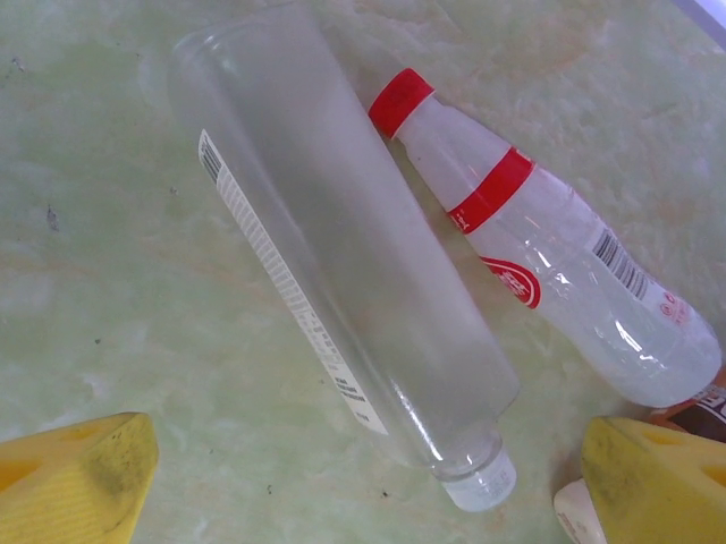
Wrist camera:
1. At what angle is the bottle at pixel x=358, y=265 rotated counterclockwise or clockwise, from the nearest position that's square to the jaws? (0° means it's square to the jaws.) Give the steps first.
Ends: upper x=217, y=19; lower x=496, y=505
Axis, lower to upper (right, down, forward): x=-0.50, y=-0.87, z=-0.06
Fingers: x=0.02, y=-0.49, z=0.87
Result: CCW by 33°
